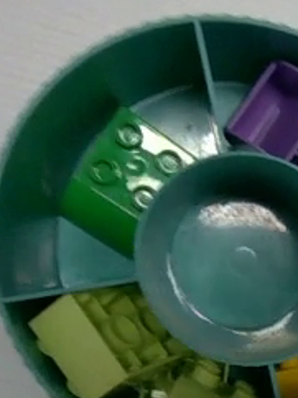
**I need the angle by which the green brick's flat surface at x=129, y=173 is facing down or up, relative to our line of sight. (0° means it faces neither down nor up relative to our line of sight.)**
Down by 2°

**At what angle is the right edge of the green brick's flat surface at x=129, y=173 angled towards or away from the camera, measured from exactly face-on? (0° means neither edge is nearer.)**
Towards by 2°

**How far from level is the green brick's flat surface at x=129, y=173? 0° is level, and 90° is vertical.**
10°

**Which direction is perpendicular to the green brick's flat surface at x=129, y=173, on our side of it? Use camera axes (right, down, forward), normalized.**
[-0.01, 0.06, -1.00]

